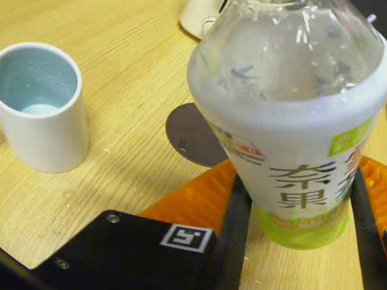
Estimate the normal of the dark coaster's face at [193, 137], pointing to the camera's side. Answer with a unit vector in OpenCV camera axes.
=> x=0.22, y=-0.48, z=-0.85
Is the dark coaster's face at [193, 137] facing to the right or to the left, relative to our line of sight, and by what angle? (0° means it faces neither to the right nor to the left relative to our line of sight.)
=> 15 degrees right
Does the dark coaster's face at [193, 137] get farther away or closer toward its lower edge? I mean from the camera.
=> Closer
